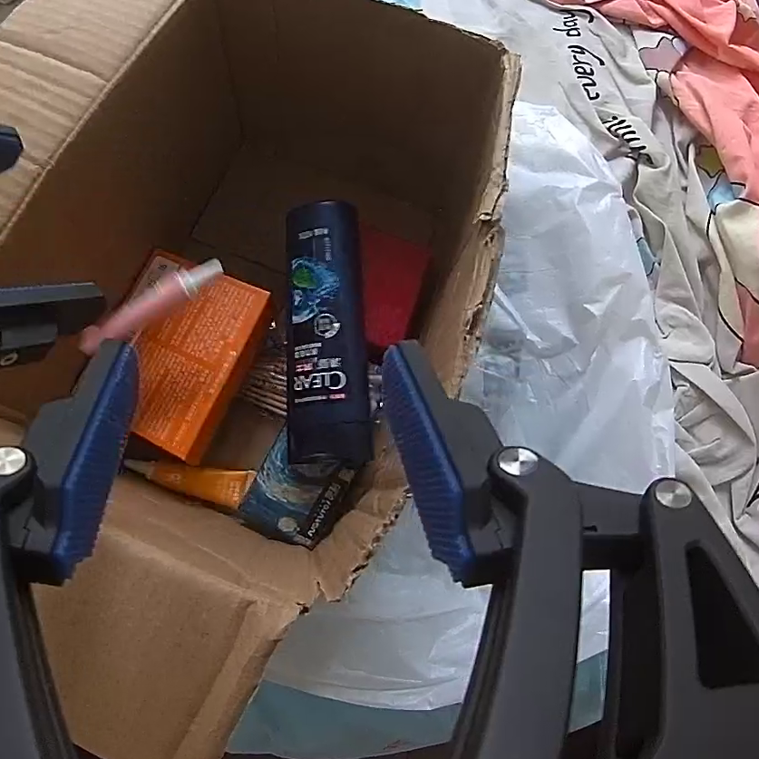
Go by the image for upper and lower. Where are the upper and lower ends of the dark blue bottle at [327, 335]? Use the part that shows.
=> [321, 201] and [330, 468]
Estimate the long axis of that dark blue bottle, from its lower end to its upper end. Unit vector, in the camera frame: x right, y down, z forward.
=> x=-0.06, y=-0.99, z=0.13
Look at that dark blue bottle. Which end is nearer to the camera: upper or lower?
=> Lower.
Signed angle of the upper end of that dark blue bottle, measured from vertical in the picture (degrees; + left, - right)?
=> 2
